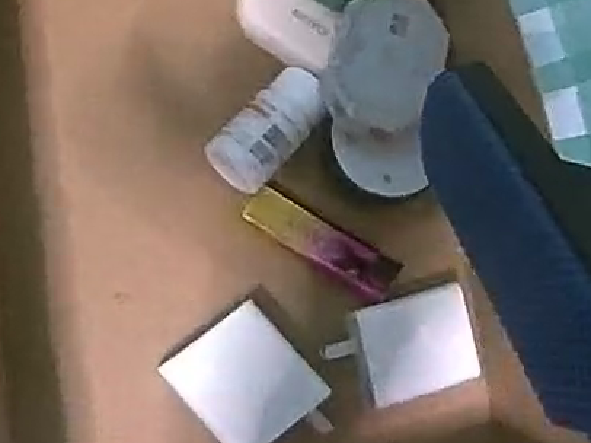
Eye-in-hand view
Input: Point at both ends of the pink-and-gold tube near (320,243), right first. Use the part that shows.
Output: (391,286) and (249,197)
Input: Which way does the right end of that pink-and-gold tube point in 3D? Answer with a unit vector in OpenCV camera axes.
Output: (0.83, 0.55, 0.07)
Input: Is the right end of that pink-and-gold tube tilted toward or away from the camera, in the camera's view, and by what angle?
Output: 6 deg away
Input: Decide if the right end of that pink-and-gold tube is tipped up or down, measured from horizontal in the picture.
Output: down
